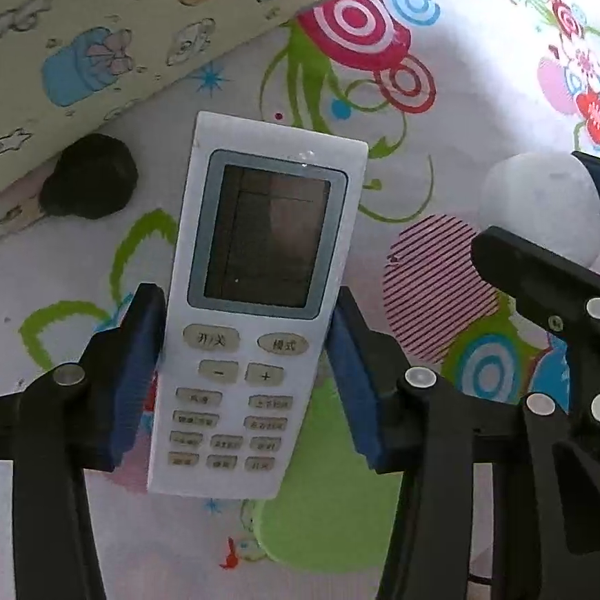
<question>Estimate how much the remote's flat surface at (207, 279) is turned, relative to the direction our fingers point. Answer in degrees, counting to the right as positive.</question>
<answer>4</answer>
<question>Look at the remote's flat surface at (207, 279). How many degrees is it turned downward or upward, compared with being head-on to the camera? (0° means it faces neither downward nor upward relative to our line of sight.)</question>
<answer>Downward by 18 degrees</answer>
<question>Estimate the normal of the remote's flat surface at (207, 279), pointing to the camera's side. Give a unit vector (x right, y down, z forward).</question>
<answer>x=0.23, y=0.35, z=-0.91</answer>
